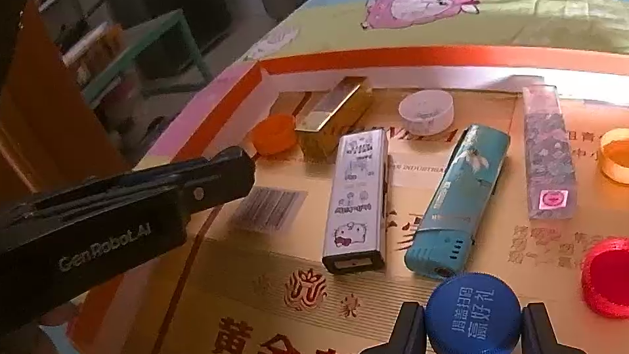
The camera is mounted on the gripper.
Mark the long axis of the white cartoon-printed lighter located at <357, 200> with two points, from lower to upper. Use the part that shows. <351, 276> and <365, 125>
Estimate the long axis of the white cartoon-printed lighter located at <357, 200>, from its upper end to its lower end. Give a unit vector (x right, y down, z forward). (-0.14, 0.71, -0.69)
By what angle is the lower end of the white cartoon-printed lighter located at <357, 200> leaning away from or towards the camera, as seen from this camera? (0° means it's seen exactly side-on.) towards by 43 degrees
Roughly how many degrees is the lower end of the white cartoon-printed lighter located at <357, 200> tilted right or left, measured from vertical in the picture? left by 5 degrees
